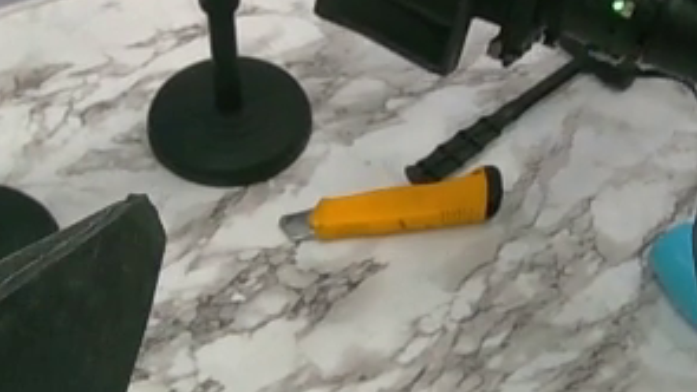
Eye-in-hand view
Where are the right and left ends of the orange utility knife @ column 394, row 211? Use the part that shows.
column 504, row 195 and column 282, row 227
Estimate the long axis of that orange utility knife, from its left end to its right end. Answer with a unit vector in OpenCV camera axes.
x=0.99, y=-0.13, z=0.00
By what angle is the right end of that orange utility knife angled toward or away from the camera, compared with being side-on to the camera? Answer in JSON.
{"direction": "away", "degrees": 3}
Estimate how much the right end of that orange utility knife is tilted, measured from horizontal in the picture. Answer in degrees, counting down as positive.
-8
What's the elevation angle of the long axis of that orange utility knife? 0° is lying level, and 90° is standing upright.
5 degrees
